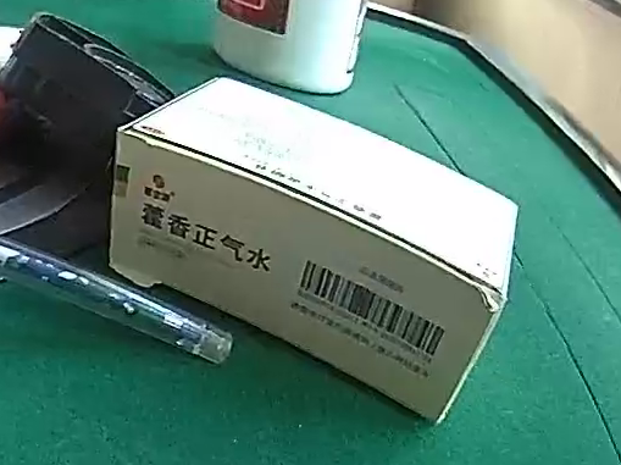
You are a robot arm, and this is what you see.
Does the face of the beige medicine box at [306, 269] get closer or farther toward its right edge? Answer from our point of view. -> closer
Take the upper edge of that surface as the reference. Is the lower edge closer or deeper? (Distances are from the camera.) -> deeper
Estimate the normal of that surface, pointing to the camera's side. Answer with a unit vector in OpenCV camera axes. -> [-0.28, 0.36, -0.89]
